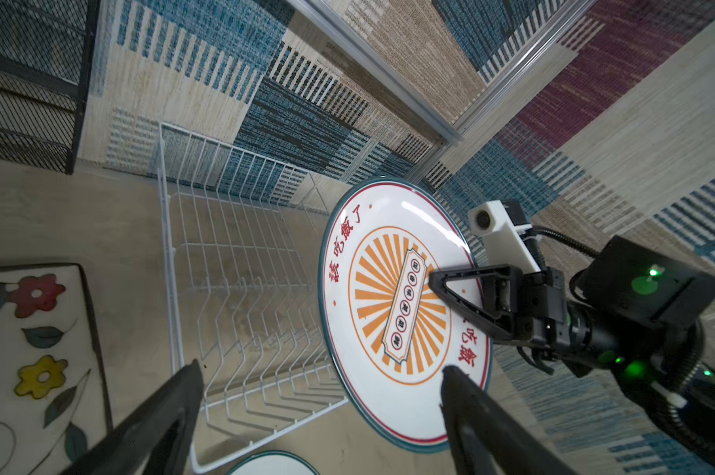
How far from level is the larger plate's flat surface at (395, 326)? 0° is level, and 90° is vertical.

26°

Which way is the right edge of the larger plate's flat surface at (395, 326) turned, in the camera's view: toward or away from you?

Away

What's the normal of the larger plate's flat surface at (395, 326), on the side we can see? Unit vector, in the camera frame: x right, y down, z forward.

x=0.62, y=-0.27, z=-0.74

